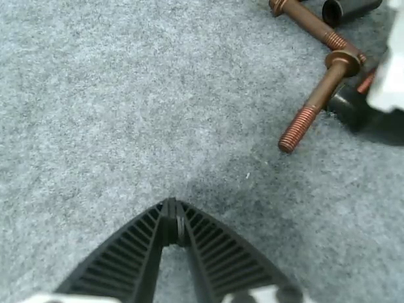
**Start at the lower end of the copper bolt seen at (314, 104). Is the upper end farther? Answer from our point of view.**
Yes.

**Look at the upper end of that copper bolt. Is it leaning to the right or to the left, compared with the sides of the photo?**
To the right.

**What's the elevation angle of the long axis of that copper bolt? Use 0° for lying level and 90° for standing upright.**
0°.

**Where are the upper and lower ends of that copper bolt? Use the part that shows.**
(349, 52) and (282, 151)

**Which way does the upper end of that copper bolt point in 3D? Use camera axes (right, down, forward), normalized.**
(0.58, -0.76, 0.30)

